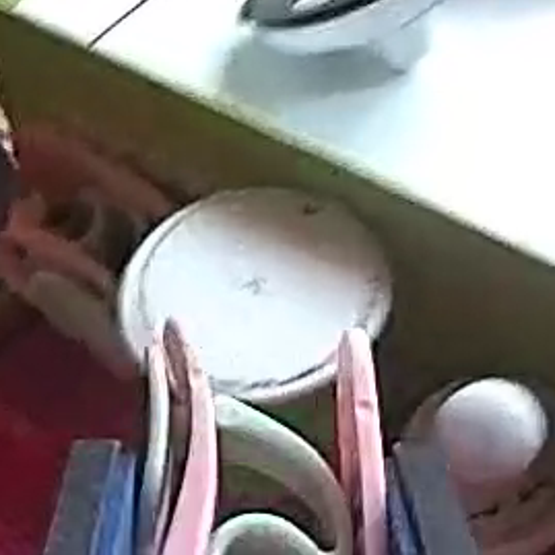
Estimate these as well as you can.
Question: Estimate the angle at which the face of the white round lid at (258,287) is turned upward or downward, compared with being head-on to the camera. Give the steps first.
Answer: Normal (right, down, forward): x=-0.10, y=-0.61, z=-0.79
Result: 37 degrees up.

